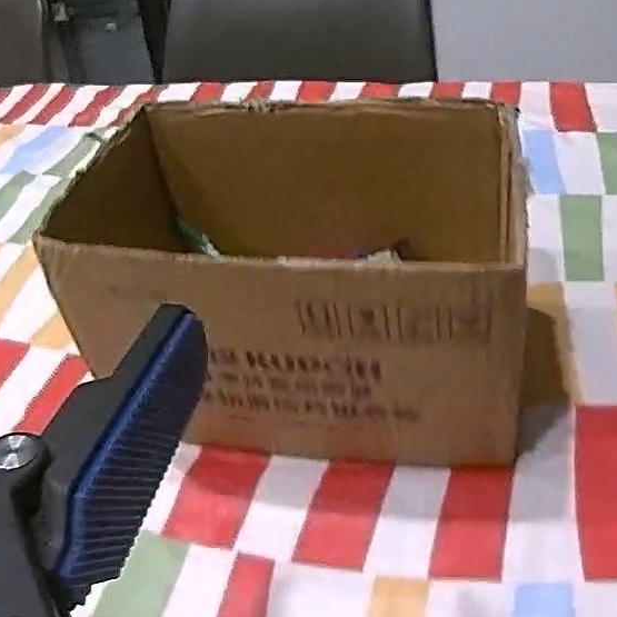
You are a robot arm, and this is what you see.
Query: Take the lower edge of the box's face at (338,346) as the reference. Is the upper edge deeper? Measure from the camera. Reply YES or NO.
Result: NO
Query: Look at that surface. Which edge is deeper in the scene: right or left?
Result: left
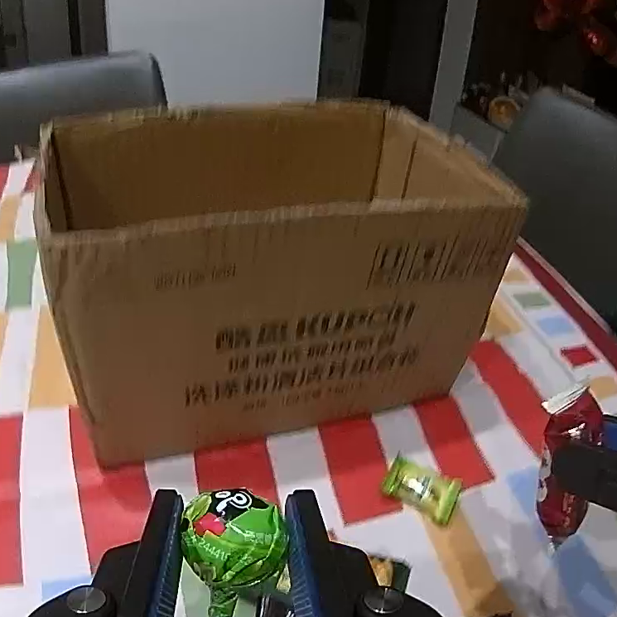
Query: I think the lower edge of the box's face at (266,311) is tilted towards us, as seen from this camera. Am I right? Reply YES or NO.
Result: NO
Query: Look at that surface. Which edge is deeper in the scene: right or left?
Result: right
